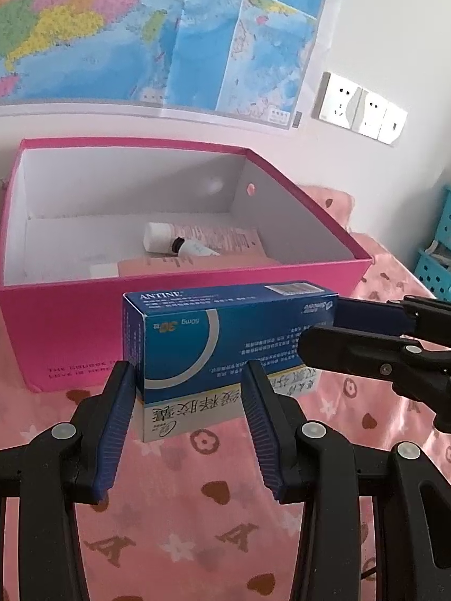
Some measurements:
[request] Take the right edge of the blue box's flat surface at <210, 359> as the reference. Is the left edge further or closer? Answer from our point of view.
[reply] closer
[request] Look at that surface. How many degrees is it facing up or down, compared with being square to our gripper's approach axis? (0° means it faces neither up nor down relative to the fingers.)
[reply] down by 2 deg
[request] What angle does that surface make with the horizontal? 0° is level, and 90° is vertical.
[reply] 64 deg
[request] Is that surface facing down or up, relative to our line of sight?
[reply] down
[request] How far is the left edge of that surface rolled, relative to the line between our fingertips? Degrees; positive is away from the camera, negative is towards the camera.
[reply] -25
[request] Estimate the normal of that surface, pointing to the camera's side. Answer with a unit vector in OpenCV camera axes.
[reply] [0.53, 0.30, -0.79]
